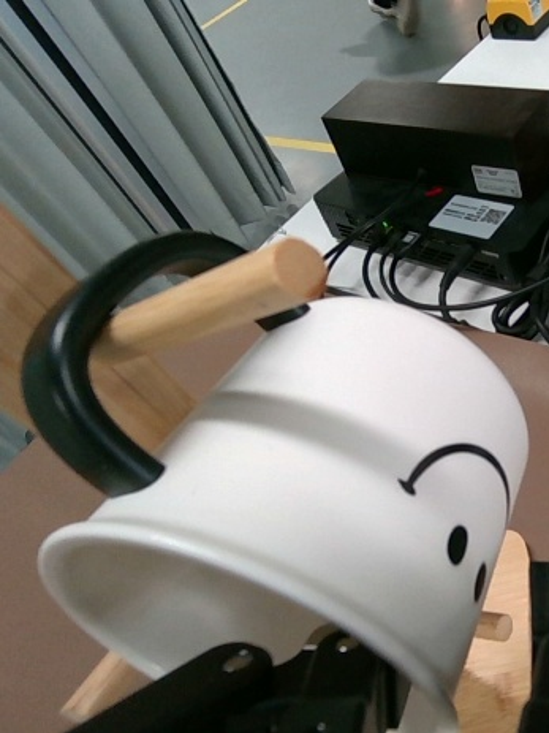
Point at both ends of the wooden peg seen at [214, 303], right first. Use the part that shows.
[324, 260] and [90, 351]
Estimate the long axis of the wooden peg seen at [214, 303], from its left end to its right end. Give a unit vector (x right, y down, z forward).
x=0.56, y=-0.15, z=-0.81
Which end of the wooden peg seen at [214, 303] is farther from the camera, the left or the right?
Left
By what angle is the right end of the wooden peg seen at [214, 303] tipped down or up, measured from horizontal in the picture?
Up by 21°
